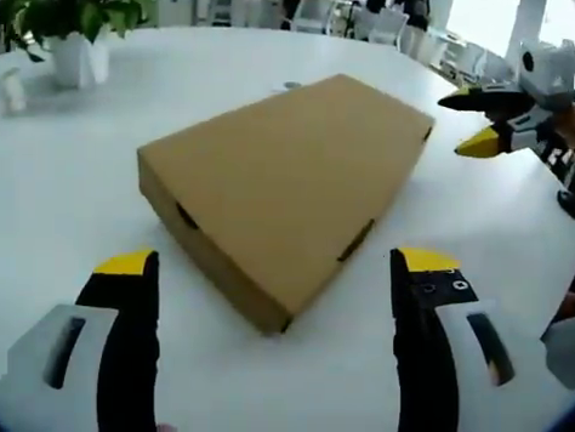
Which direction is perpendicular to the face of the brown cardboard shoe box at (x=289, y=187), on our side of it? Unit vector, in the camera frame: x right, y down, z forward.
x=0.16, y=-0.60, z=-0.79
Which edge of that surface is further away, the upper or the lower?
the upper edge
